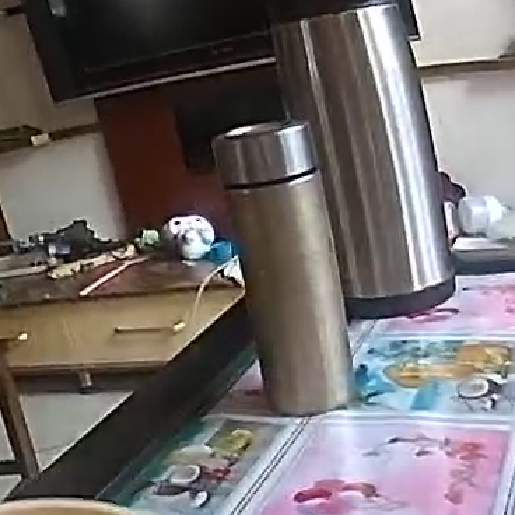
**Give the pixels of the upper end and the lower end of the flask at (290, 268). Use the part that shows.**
(258, 123) and (316, 414)

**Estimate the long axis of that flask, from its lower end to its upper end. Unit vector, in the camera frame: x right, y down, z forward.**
(-0.20, -0.95, -0.23)

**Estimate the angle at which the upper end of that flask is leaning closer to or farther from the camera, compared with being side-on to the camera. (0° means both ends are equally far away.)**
15° closer

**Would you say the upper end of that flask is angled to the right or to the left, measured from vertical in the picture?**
Left

